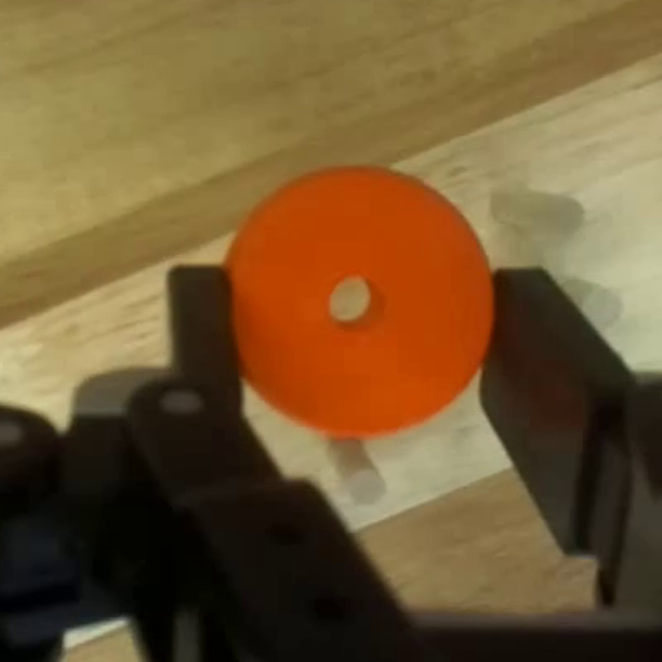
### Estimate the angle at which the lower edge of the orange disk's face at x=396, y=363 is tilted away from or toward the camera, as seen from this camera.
4° away from the camera

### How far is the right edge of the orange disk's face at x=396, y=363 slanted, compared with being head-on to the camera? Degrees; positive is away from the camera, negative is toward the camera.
7

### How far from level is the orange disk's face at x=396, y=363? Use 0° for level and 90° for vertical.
8°

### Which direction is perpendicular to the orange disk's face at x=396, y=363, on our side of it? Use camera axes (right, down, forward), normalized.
x=0.08, y=0.05, z=-1.00

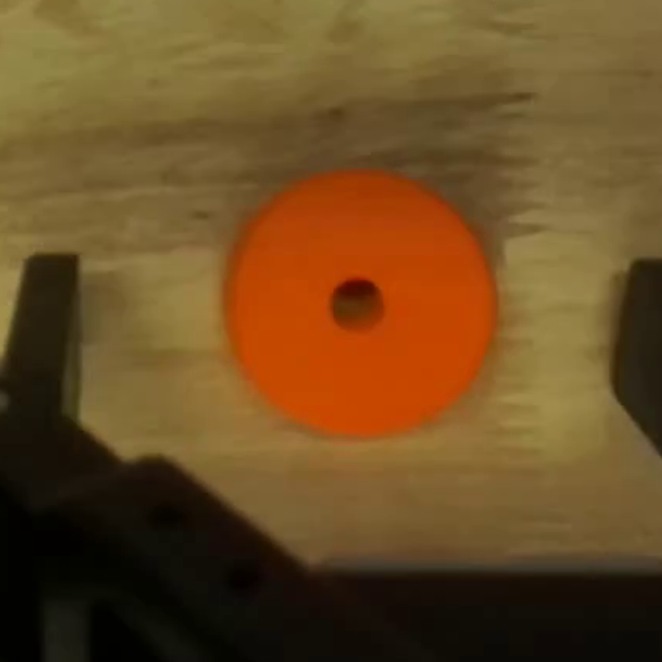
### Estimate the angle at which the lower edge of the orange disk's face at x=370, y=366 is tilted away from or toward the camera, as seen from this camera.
15° away from the camera

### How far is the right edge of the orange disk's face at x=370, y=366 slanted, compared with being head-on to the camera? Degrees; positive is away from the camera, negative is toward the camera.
8

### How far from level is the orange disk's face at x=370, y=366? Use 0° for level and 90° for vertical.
2°

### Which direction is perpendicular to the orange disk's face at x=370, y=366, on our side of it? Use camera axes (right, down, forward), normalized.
x=0.10, y=0.22, z=-0.97

